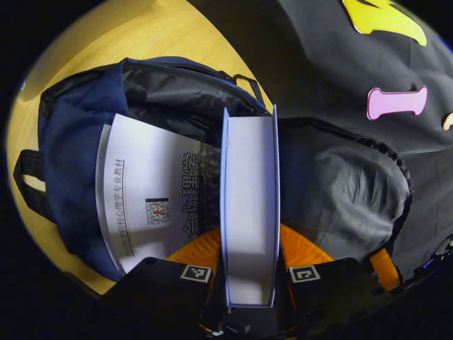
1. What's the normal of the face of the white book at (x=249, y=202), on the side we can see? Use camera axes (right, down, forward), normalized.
[-0.20, -0.20, -0.96]
